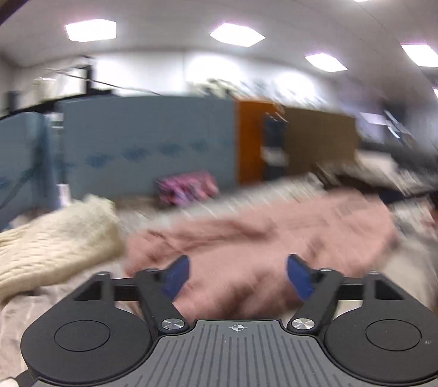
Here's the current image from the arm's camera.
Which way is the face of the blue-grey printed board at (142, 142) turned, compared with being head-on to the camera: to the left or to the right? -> To the right.
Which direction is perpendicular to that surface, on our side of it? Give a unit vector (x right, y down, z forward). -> [0.58, 0.19, -0.79]
